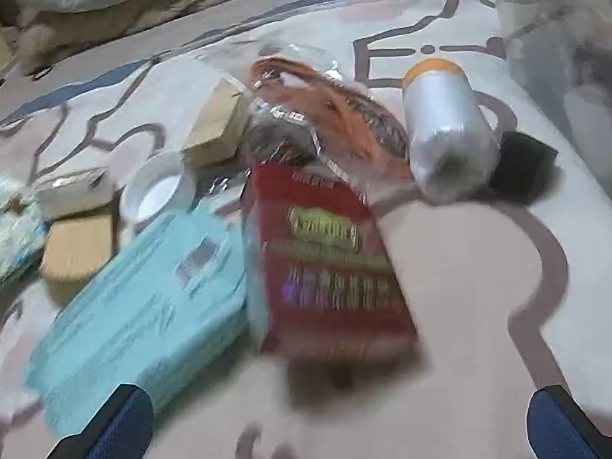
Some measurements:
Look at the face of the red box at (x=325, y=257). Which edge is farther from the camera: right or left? The right edge
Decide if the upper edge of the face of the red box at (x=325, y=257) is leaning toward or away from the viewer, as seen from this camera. Away from the viewer
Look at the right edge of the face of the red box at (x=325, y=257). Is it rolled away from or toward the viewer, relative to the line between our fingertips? Away from the viewer
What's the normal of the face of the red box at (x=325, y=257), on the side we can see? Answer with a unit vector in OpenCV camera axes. (0.36, -0.68, -0.64)
